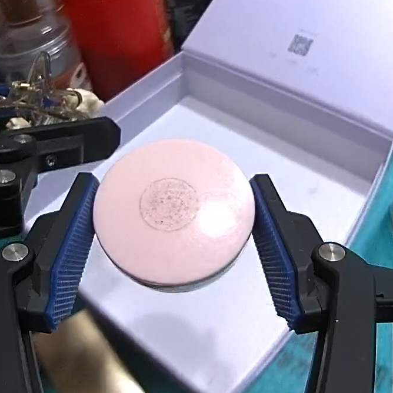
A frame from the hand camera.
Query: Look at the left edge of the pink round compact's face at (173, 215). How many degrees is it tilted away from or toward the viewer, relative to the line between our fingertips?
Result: away by 5°
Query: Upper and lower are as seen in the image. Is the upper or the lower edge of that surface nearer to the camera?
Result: lower
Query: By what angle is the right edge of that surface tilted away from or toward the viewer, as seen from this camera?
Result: toward by 5°
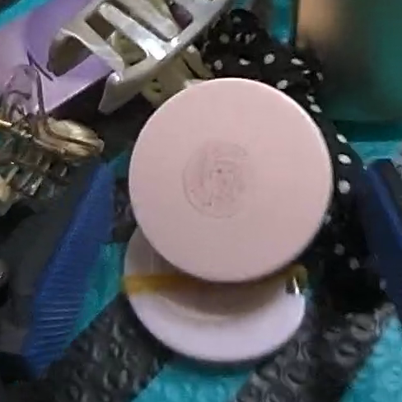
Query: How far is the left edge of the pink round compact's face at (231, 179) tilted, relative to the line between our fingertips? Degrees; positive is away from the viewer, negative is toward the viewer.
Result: 12
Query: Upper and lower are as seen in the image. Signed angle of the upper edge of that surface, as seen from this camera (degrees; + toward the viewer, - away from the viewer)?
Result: -4
